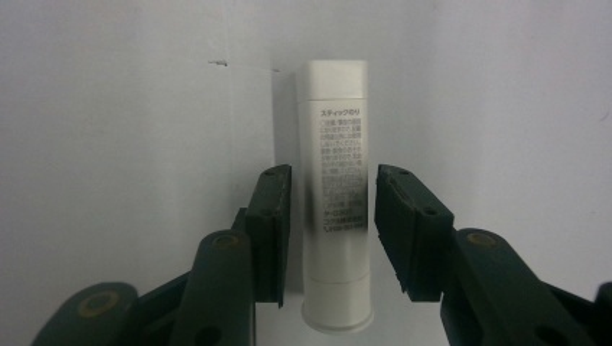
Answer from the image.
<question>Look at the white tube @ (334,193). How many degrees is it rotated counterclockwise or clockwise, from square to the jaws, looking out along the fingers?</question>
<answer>CCW by 1°</answer>
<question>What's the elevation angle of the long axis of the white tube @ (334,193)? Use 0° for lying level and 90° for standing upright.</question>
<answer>2°</answer>
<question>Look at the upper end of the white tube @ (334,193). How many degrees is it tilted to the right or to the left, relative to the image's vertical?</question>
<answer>0°</answer>
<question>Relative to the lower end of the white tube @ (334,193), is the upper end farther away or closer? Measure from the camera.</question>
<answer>Closer</answer>
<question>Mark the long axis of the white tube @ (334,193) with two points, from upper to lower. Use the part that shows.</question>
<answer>(334,60) and (335,333)</answer>
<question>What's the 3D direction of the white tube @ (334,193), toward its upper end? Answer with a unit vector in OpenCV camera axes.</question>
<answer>(-0.02, -0.99, -0.15)</answer>
